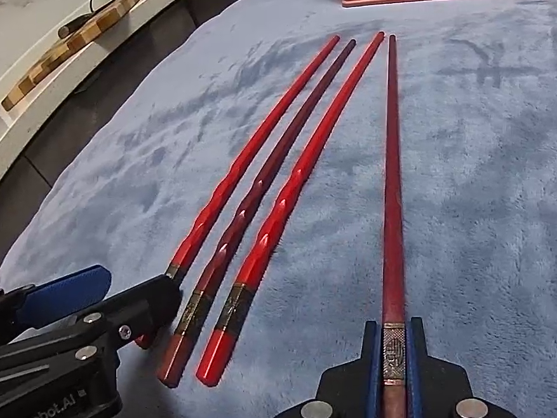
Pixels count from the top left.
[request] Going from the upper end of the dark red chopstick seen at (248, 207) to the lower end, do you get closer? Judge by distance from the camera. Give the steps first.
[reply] Ends: lower (164, 385); upper (354, 40)
Axis, upper to lower (right, down, forward): (-0.39, 0.76, -0.51)
Result: Yes
